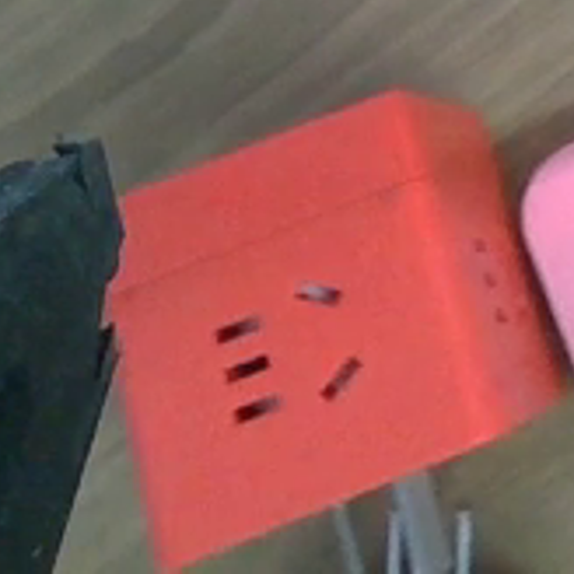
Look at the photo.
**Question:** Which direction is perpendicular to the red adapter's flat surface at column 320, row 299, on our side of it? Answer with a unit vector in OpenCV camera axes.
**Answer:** (-0.37, 0.03, -0.93)

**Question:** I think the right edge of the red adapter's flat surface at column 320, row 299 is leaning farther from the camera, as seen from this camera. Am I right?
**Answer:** No.

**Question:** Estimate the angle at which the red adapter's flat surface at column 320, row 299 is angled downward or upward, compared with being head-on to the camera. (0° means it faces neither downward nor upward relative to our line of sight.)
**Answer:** Down by 2 deg.

